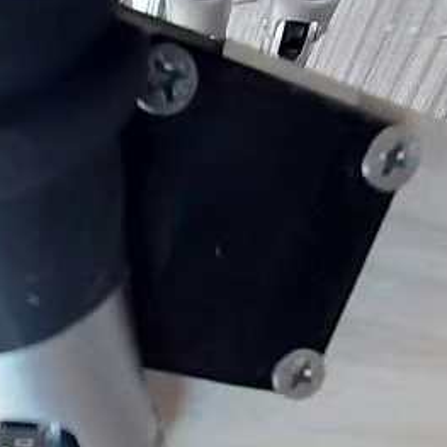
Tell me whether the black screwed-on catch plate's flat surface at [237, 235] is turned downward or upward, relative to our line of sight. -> down
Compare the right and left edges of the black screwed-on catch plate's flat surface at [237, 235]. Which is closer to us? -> left
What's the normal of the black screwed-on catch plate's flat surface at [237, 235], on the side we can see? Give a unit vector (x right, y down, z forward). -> x=0.33, y=0.36, z=-0.87
